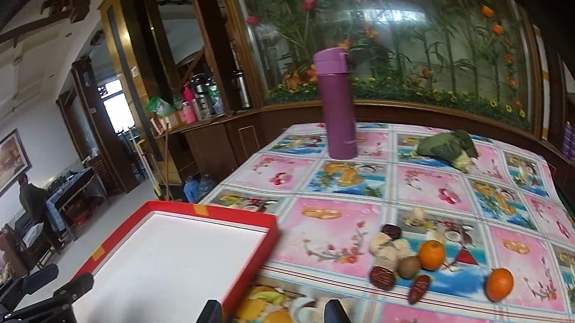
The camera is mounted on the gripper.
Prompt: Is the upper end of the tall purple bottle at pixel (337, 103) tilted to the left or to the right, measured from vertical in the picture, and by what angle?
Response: Left by 10°.

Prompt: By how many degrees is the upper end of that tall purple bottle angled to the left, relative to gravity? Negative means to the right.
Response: 2

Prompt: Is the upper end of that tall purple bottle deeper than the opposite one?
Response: No.

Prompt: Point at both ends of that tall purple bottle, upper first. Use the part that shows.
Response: (325, 48) and (346, 159)

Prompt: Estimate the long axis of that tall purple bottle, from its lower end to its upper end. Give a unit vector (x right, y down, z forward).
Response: (-0.22, -0.90, -0.38)

